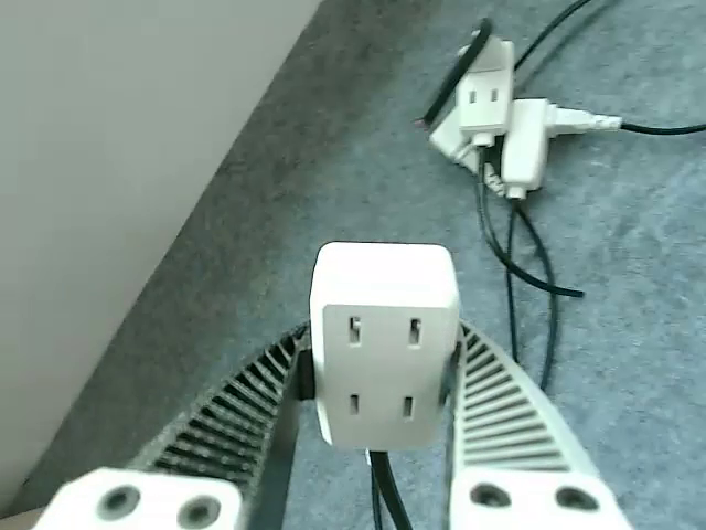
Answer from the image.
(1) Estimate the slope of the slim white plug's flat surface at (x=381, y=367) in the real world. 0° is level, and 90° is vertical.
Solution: 41 degrees
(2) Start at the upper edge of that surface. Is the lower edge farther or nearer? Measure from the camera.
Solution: Farther
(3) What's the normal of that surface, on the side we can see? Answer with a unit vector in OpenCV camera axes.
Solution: [-0.10, 0.49, -0.87]
